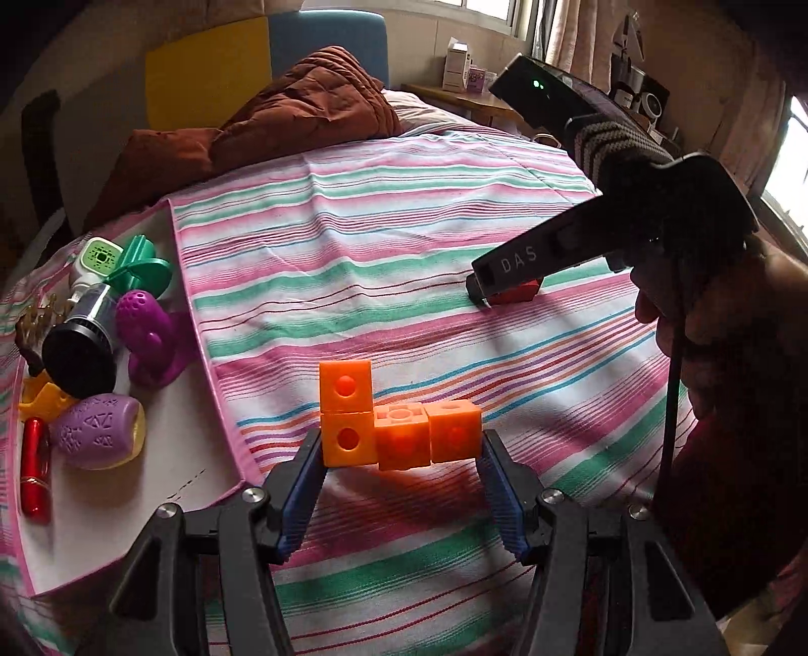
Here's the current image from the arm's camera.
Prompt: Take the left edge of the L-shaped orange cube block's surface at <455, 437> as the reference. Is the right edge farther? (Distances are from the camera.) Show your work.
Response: Normal (right, down, forward): (0.13, -0.17, -0.98)
Result: yes

